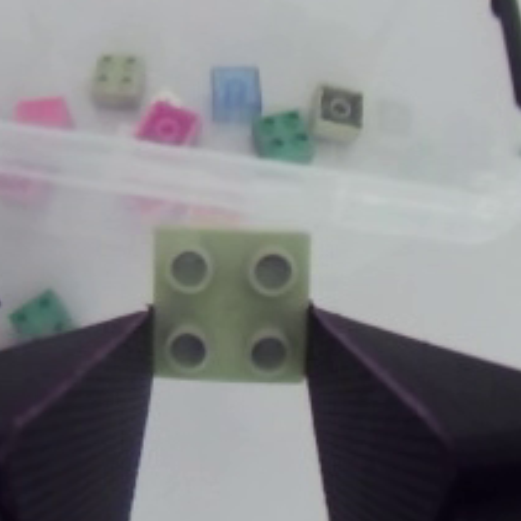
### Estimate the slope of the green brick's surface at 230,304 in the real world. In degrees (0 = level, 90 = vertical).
18°

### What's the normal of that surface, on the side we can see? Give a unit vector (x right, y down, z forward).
(0.01, 0.02, -1.00)

